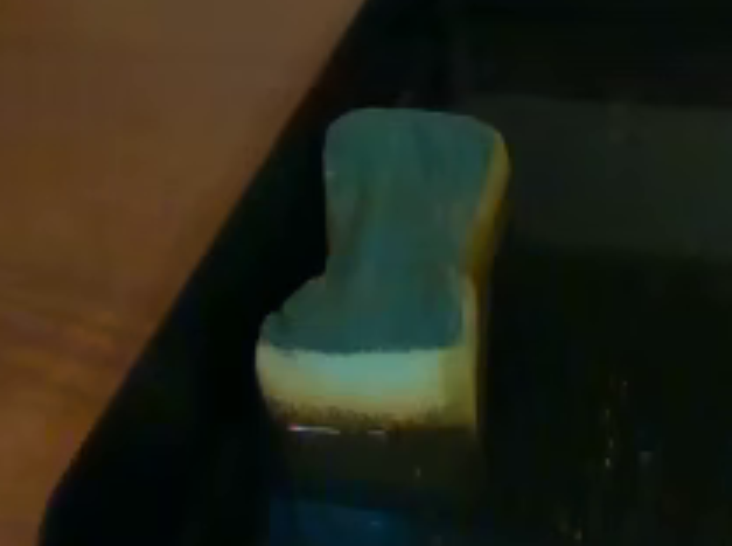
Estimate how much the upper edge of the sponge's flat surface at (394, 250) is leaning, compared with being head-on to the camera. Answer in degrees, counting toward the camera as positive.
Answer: -41
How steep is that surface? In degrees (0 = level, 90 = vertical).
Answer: 5 deg
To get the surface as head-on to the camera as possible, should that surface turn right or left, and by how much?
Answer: turn it 11 deg right
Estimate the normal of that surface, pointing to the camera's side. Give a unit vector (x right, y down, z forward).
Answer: x=-0.16, y=-0.63, z=-0.76
